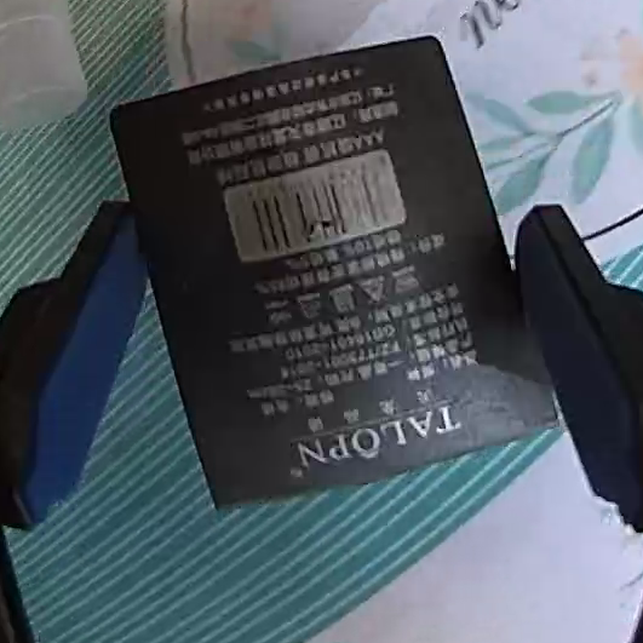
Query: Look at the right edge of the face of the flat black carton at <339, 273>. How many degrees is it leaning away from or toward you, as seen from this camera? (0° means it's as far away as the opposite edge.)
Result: 1 deg away
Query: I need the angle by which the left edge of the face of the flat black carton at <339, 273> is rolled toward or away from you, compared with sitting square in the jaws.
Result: 0 deg
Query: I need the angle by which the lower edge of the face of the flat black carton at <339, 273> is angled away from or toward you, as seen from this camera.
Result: 2 deg away
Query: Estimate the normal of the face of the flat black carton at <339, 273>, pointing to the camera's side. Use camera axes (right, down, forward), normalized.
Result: (0.00, 0.10, -1.00)
